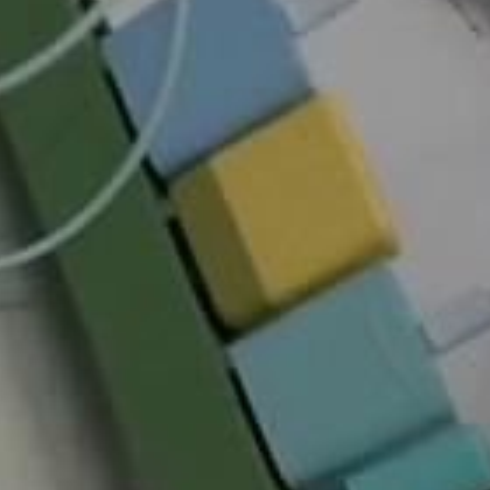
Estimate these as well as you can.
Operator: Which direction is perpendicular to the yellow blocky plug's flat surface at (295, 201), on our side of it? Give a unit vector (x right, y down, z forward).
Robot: [-0.12, -0.29, -0.95]
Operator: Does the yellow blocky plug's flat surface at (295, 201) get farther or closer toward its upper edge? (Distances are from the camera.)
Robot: farther
